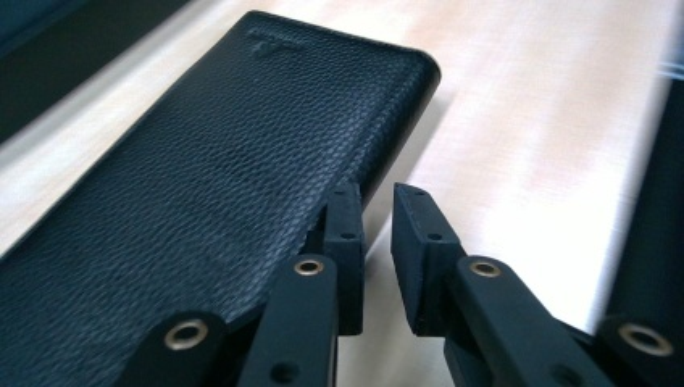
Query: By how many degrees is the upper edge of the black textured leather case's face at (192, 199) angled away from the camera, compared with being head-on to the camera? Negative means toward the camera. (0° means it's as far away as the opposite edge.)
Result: 30
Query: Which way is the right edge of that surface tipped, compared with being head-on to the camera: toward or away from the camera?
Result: toward
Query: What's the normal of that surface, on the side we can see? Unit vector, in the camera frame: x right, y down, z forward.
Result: (-0.12, -0.46, -0.88)
